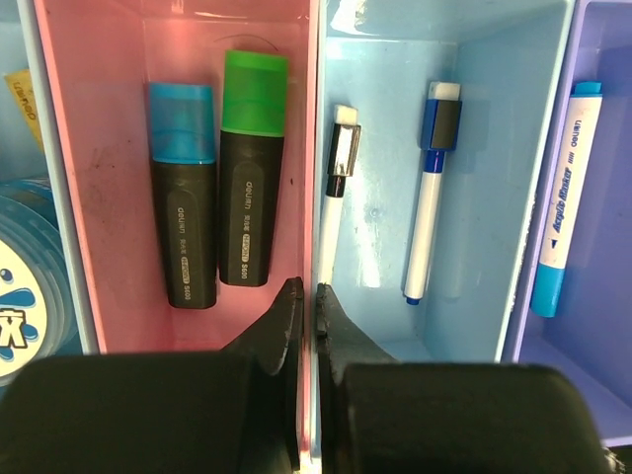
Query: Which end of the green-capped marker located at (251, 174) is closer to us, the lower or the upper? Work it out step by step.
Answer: Ends: lower (244, 285); upper (259, 53)
Axis, upper to lower (right, down, forward): [-0.13, 0.92, 0.37]
Result: upper
